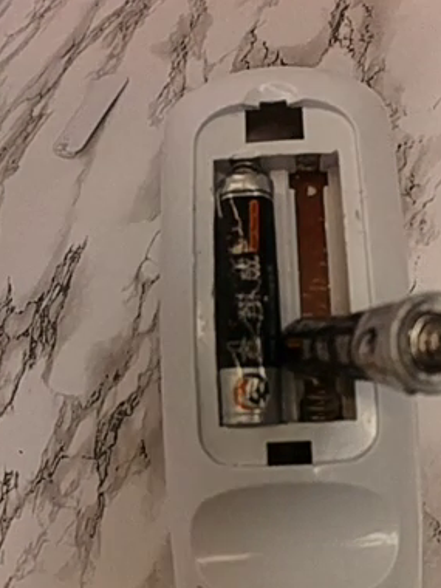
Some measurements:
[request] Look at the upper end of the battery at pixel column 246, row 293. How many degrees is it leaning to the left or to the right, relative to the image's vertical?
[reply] to the left by 1 deg
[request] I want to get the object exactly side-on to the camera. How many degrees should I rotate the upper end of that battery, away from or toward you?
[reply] turn it toward me by 14 deg
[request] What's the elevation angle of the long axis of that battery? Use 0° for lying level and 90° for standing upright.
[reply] 8 deg
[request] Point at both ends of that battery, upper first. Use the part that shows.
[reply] column 245, row 161 and column 249, row 425
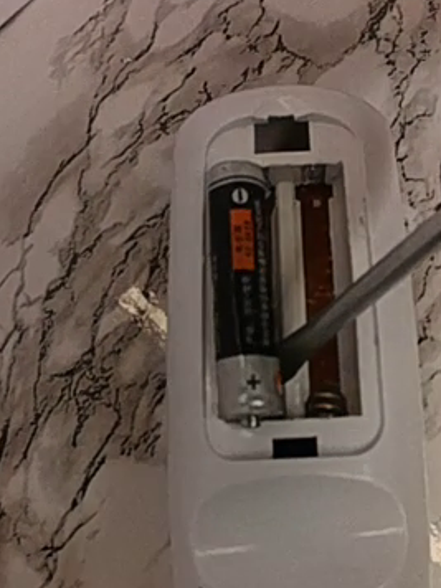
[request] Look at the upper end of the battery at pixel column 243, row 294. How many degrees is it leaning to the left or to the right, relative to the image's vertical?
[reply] to the left by 3 deg
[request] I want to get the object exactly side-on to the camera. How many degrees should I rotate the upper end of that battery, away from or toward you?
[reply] turn it toward me by 19 deg
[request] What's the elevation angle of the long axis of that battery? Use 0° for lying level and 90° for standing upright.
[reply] 1 deg
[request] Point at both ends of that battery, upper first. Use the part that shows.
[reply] column 238, row 162 and column 251, row 427
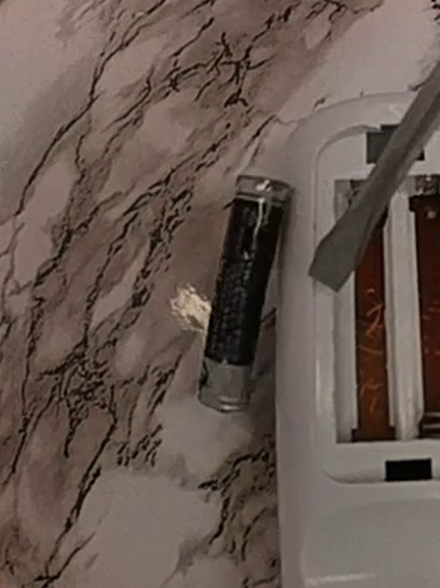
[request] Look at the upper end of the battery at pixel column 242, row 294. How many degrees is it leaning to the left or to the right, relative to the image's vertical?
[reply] to the right by 12 deg
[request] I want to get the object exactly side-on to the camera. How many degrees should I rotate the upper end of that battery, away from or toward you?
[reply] turn it away from me by 9 deg
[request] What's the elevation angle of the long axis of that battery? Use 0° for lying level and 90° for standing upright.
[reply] 22 deg
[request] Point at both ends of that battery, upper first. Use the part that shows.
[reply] column 269, row 179 and column 219, row 411
